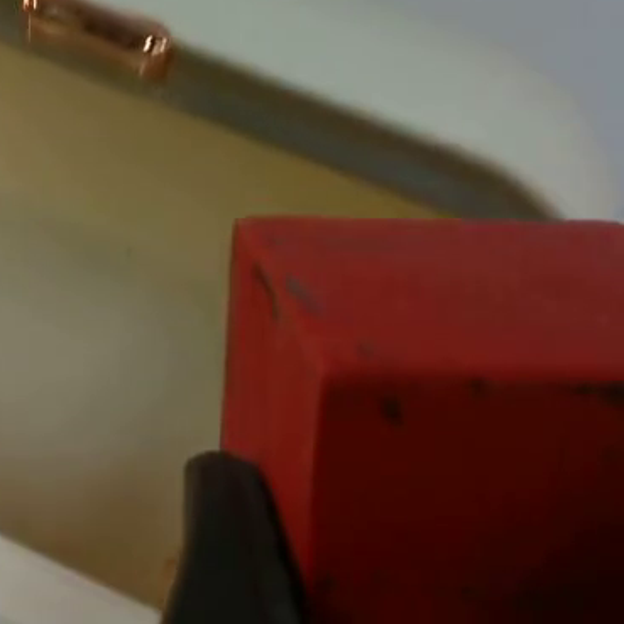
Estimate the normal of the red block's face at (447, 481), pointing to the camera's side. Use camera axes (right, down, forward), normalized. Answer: (0.15, 0.33, -0.93)
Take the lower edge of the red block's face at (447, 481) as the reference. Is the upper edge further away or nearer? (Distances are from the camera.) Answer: Nearer.
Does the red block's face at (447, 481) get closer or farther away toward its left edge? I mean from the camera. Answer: Closer.
